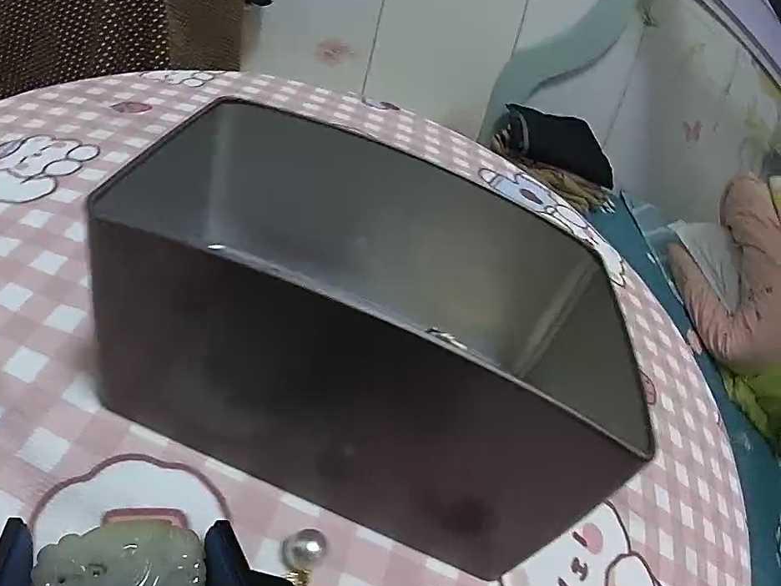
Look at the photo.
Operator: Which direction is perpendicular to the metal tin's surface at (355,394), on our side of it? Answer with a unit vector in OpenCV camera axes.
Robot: x=-0.13, y=0.54, z=-0.83
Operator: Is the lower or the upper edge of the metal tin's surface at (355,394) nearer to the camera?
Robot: upper
